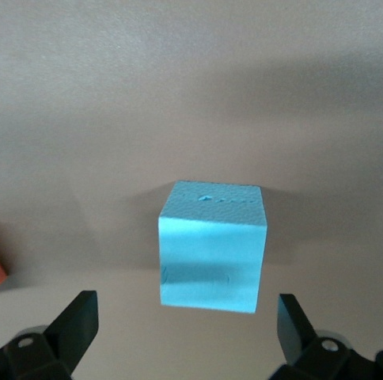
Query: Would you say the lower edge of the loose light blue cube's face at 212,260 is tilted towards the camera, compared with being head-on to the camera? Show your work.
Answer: Normal (right, down, forward): [-0.11, 0.36, -0.93]
Result: no
